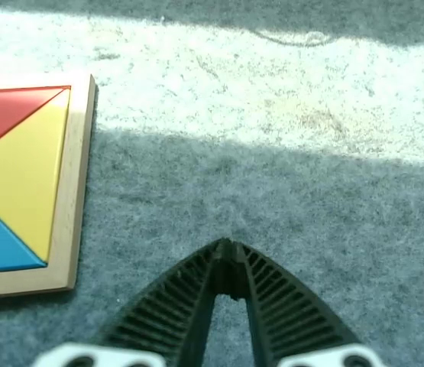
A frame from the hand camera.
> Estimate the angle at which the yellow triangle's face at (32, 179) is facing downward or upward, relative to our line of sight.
28° up
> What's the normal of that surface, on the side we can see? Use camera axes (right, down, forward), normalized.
[-0.04, -0.42, -0.91]
